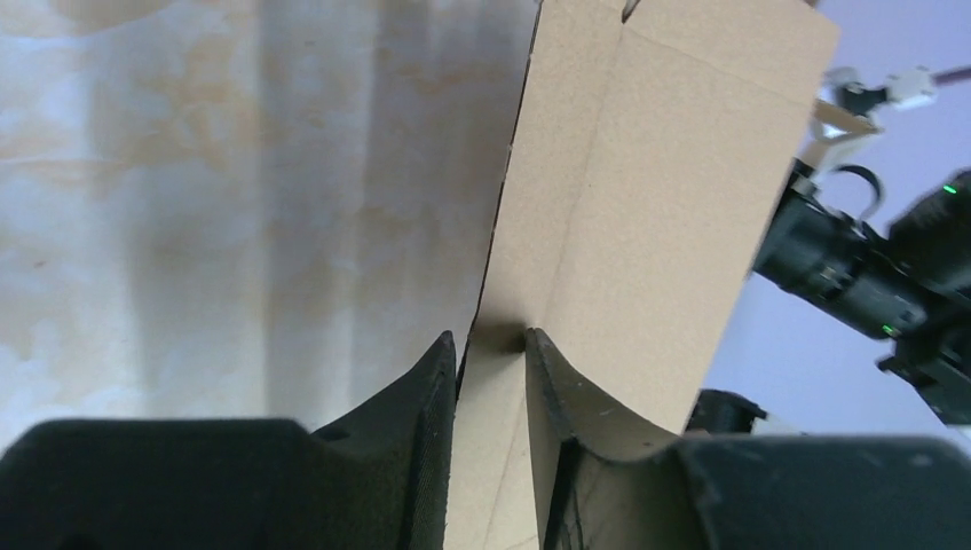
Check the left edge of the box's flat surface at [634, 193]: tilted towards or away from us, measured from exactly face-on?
Towards.

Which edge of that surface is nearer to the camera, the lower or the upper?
The upper edge.

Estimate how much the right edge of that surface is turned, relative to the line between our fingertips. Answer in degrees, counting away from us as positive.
26

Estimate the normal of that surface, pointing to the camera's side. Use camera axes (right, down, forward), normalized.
[0.42, 0.31, -0.85]

